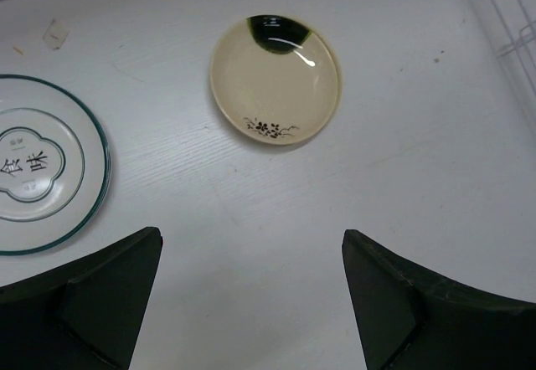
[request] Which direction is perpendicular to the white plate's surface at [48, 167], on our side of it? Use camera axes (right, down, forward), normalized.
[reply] (0.17, -0.08, -0.98)
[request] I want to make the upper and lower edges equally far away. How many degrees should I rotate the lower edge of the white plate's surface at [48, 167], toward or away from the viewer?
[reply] turn it away from the viewer by 8°
